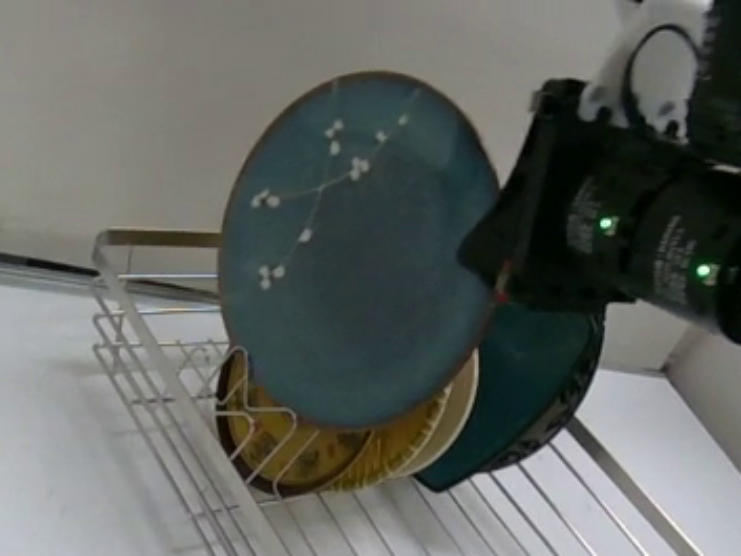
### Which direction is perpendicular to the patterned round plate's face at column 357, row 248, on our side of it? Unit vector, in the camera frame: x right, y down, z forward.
[-0.43, -0.08, -0.90]

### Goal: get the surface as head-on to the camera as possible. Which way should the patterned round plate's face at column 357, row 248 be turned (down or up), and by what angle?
Turn it down by 7°.

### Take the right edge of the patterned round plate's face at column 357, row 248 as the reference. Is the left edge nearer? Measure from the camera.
No.

